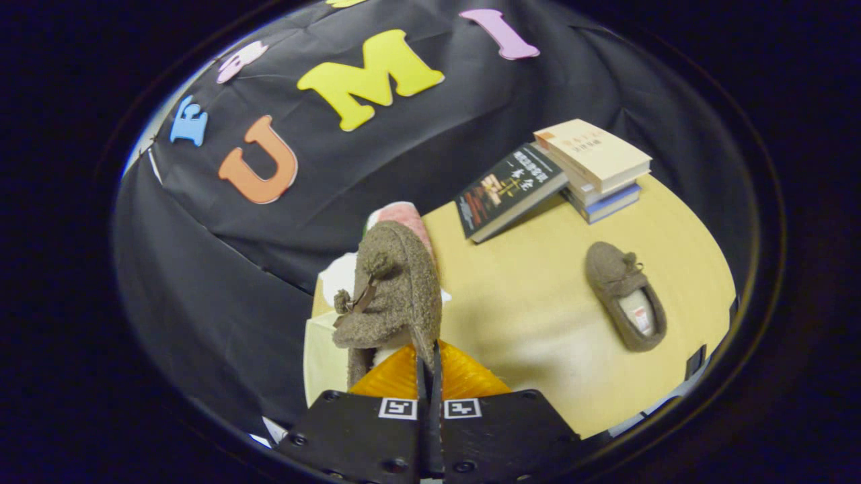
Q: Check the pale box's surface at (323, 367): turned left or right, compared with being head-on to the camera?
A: right
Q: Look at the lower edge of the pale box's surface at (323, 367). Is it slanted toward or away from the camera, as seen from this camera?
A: toward the camera
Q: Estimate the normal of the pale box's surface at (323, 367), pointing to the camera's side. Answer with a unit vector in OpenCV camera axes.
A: [0.85, -0.48, -0.21]
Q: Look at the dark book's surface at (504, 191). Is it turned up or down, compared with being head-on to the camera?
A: up
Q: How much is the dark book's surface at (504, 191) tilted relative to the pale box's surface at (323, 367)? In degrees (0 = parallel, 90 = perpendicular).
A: 71°
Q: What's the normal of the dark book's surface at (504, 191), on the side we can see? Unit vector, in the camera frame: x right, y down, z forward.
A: [-0.73, -0.37, -0.57]
